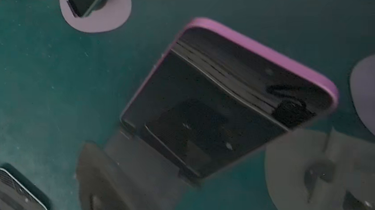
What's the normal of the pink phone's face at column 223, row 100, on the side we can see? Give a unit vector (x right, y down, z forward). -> [-0.37, 0.70, -0.61]
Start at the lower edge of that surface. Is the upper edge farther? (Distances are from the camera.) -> No.
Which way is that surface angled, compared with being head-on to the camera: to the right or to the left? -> Left.
